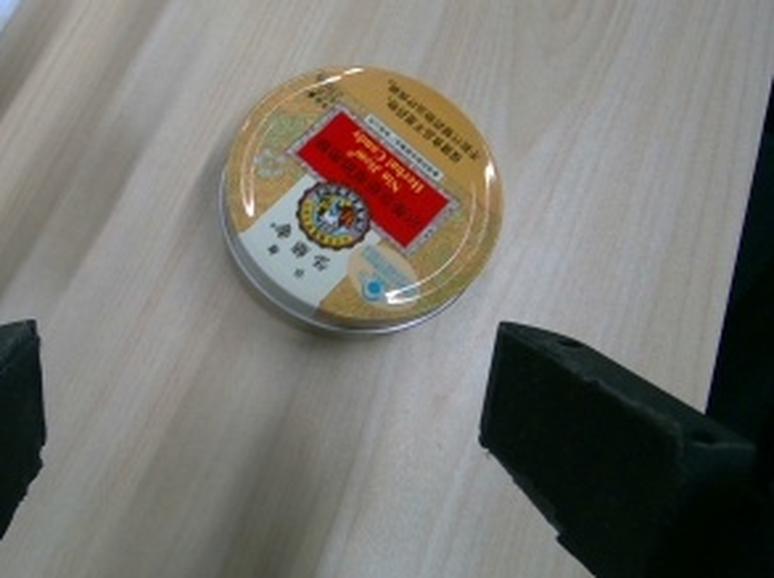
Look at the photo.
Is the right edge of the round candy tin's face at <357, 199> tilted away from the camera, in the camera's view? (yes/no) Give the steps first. Normal (right, down, forward): [0.31, -0.30, -0.90]
Result: Yes.
